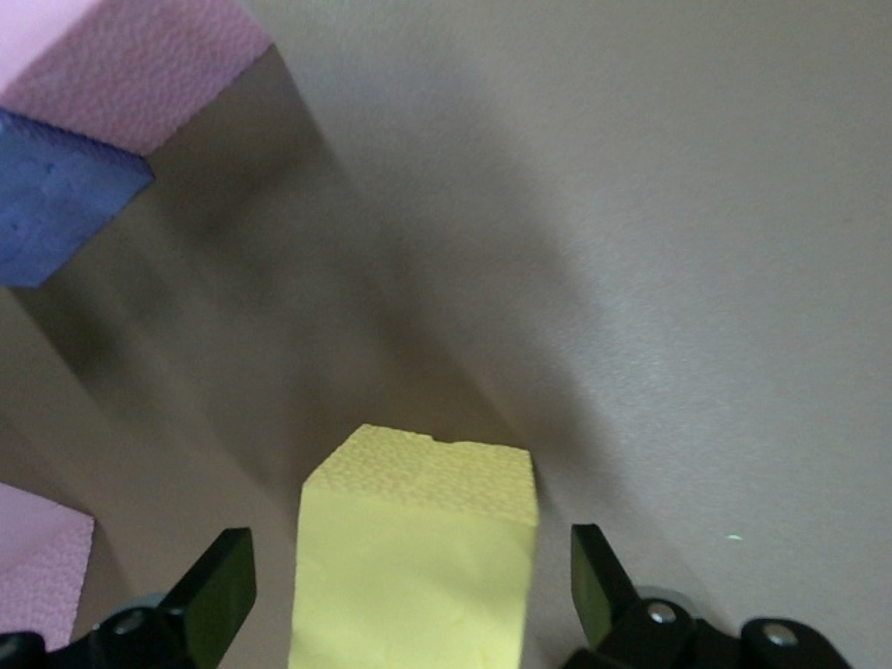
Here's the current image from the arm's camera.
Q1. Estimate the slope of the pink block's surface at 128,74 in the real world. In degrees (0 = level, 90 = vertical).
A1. 89°

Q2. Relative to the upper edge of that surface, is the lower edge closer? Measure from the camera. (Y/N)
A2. N

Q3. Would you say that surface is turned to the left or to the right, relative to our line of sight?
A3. to the right

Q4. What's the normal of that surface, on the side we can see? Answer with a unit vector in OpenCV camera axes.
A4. [0.60, 0.80, 0.00]

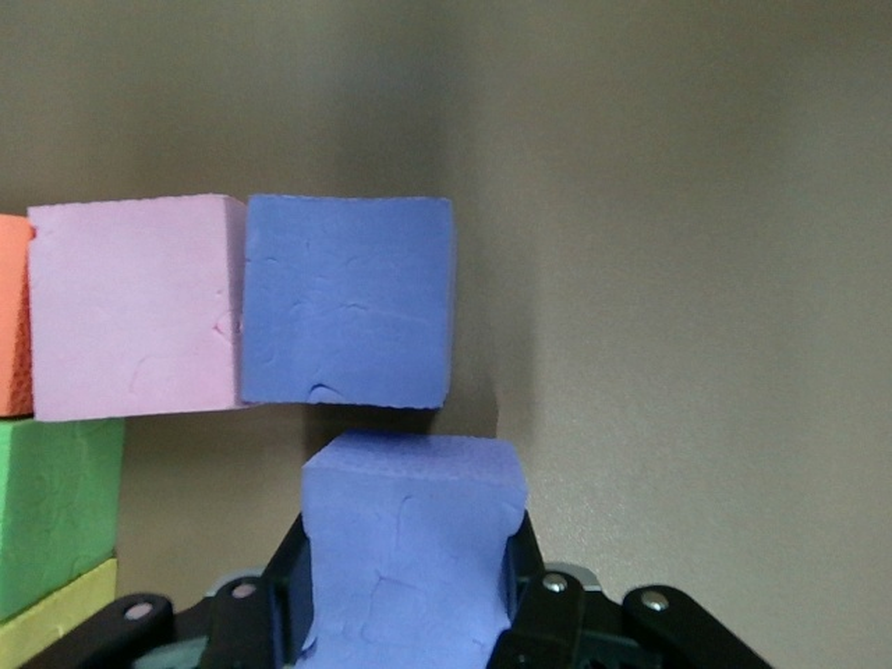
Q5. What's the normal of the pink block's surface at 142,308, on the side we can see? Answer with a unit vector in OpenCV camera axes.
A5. [-0.04, -0.04, -1.00]

